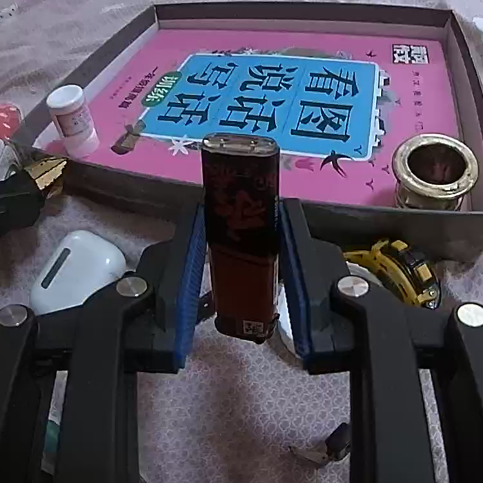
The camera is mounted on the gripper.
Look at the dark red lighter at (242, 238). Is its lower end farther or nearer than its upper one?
Farther
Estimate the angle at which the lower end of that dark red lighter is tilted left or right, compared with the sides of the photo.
Right by 2°
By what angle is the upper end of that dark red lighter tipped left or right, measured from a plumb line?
Right by 11°
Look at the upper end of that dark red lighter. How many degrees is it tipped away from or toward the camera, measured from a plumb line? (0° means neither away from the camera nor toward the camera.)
Away from the camera by 28°
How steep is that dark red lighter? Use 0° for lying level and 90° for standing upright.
61°
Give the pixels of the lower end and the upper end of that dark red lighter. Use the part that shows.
(246, 344) and (239, 132)
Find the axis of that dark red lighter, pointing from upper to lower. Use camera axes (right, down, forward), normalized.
(0.03, 0.87, 0.50)
